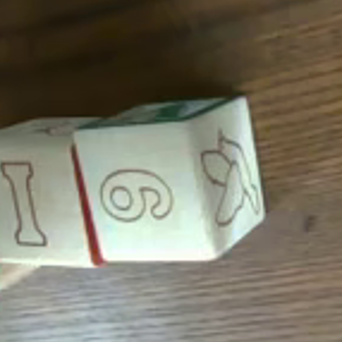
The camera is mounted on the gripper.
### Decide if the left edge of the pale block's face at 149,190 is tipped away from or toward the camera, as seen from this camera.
away from the camera

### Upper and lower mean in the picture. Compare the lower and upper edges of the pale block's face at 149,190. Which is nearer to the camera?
the upper edge

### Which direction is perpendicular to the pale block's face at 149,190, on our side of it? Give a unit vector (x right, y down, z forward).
[-0.48, 0.26, -0.84]

